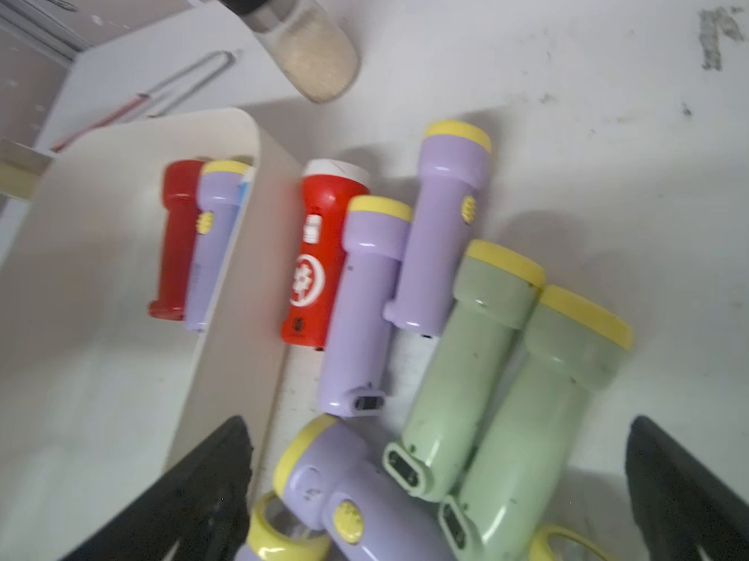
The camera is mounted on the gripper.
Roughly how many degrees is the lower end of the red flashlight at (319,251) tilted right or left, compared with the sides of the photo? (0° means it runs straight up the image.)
8° left.
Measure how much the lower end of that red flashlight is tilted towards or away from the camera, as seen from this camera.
7° towards the camera.
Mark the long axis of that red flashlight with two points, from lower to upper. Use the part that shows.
(304,347) and (332,159)
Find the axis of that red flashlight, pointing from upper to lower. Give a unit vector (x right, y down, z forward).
x=-0.11, y=0.99, z=-0.06
